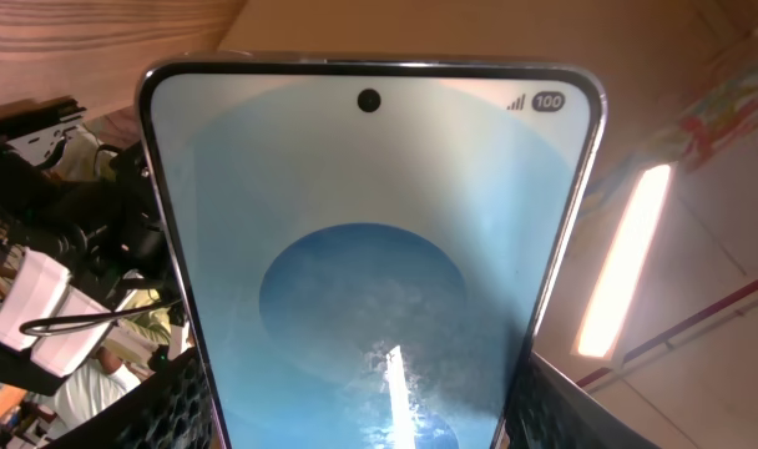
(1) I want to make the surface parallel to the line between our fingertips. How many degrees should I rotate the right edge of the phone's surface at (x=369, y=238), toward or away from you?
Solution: Turn it 1 deg toward me.
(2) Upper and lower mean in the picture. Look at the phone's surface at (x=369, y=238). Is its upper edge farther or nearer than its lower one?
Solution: Nearer.
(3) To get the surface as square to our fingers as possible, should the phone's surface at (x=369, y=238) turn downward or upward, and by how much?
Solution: Turn it 1 deg up.
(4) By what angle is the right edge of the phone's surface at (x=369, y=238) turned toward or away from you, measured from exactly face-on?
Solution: 2 deg away.
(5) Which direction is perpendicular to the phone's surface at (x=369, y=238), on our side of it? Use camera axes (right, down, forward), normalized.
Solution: x=0.05, y=0.45, z=-0.89
